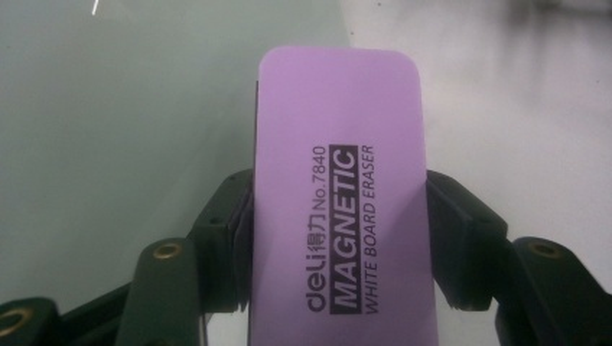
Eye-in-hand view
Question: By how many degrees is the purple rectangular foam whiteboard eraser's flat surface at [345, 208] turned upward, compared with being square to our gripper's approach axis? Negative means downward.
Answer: 30

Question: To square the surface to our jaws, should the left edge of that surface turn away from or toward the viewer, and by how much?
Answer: Turn it 5 deg away from the viewer

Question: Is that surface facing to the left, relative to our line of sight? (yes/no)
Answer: No

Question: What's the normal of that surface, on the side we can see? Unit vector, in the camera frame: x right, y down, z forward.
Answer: [0.08, -0.19, -0.98]

